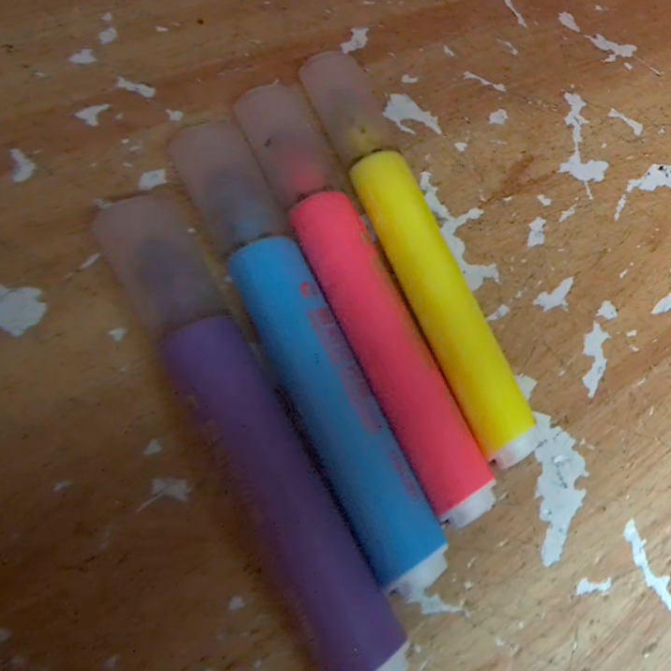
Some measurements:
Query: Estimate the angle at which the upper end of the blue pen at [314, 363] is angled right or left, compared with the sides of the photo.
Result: Left by 27 deg
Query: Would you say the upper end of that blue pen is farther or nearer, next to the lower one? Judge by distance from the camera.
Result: Farther
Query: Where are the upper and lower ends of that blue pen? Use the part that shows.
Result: [194, 126] and [427, 587]
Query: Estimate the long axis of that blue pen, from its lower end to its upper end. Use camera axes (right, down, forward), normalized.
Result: x=-0.43, y=-0.87, z=0.22
